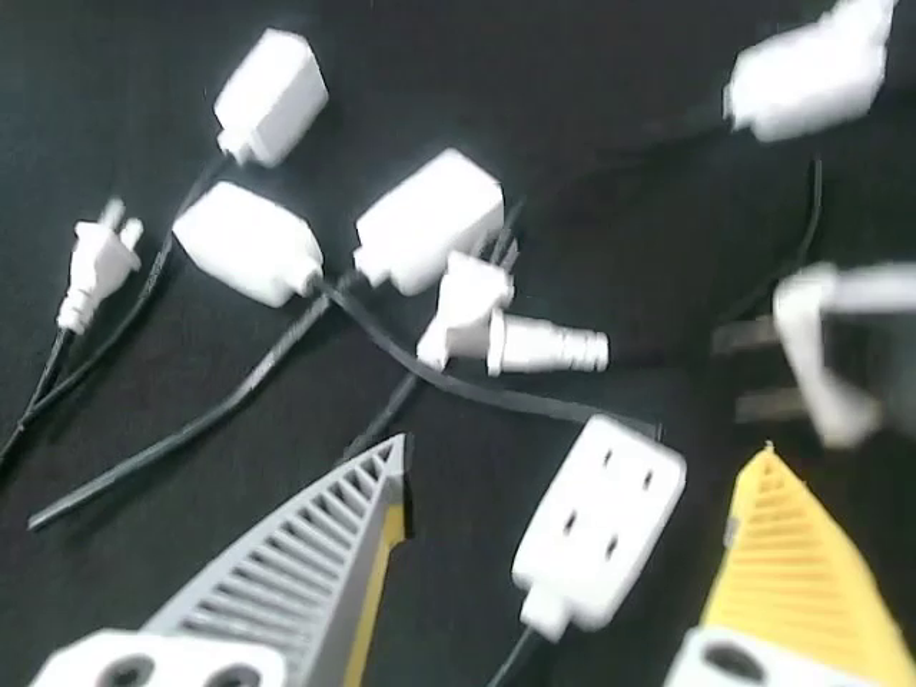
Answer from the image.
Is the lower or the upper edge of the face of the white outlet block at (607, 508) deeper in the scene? Upper
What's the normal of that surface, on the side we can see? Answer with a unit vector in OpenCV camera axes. [-0.09, -0.49, -0.87]
